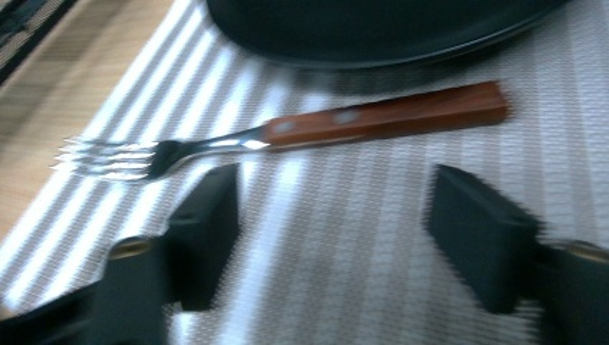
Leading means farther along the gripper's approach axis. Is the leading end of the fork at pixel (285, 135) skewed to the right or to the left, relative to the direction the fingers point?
left
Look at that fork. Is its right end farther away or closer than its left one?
closer
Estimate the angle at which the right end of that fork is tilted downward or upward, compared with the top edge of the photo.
up by 9°
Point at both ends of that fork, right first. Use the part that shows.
(506, 98) and (54, 174)
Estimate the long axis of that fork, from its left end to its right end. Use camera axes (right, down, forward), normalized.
[0.94, -0.12, -0.32]
